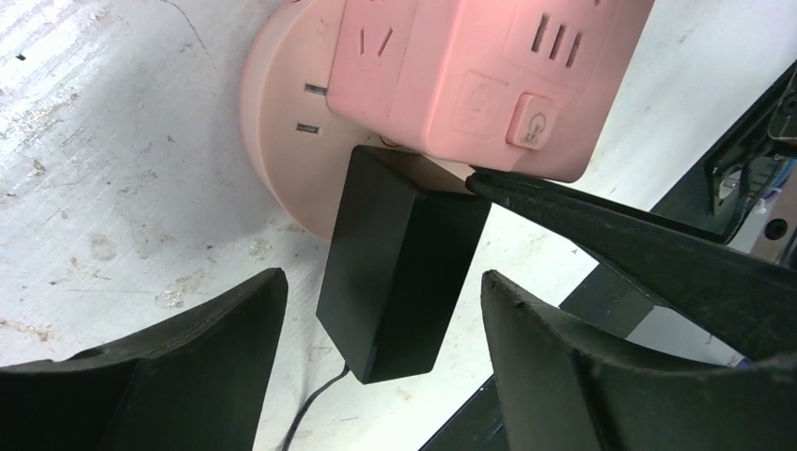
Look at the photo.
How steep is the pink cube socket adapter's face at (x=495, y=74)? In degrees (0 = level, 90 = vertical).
2 deg
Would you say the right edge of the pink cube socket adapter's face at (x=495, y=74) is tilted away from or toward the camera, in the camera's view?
away from the camera
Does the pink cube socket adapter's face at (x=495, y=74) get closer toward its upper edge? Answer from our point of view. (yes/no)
yes
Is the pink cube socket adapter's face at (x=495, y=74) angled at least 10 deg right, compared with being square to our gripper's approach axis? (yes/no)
yes
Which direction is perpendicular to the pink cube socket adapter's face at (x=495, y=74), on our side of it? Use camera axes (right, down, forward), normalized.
[0.46, 0.39, -0.80]
